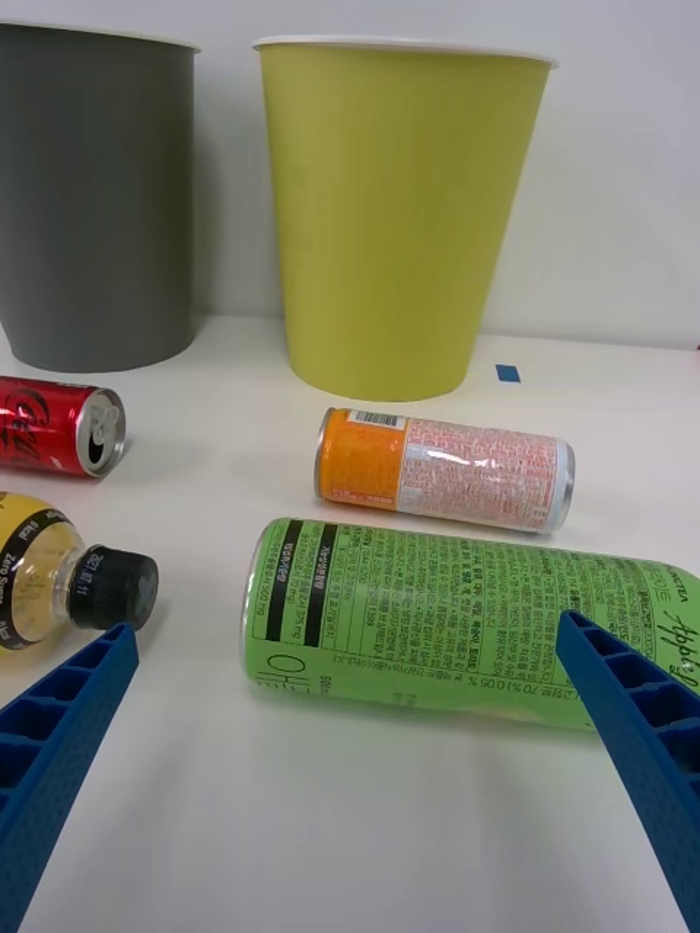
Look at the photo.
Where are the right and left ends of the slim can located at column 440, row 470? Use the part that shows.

column 572, row 491 and column 316, row 449

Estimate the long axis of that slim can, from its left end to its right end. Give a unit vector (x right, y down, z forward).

x=0.98, y=0.16, z=-0.14

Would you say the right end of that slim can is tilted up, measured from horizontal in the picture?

no

